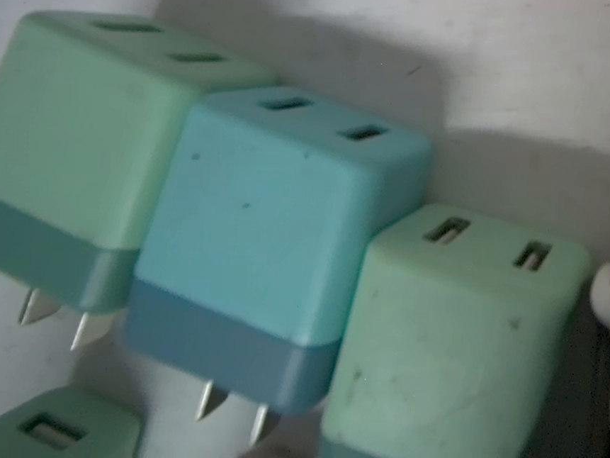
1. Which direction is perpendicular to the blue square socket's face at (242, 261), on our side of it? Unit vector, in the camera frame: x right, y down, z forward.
[-0.64, 0.24, -0.72]
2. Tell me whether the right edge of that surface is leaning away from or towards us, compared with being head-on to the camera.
towards us
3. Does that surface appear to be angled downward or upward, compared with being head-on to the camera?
downward
